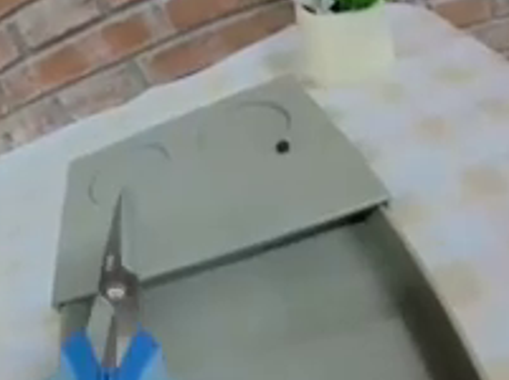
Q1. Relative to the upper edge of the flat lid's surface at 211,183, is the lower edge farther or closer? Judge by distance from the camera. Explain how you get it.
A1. Normal (right, down, forward): [-0.20, -0.70, -0.68]
Result: closer

